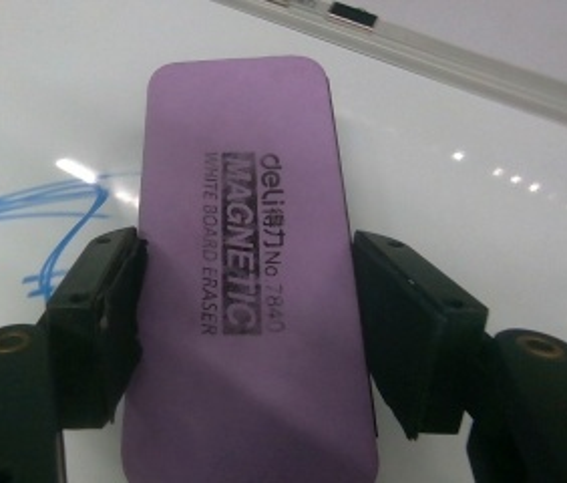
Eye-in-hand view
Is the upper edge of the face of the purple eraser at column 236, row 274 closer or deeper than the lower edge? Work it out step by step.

Normal (right, down, forward): x=0.11, y=-0.34, z=-0.93
Result: Deeper

